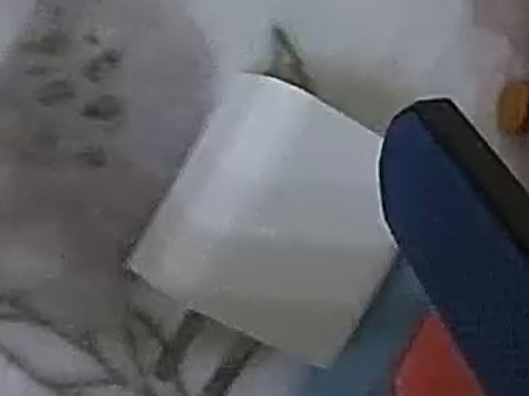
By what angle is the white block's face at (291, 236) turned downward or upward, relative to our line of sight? Down by 14 degrees
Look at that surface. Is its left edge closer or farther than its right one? Closer
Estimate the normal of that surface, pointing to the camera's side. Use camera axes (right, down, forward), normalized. x=0.39, y=0.19, z=-0.90
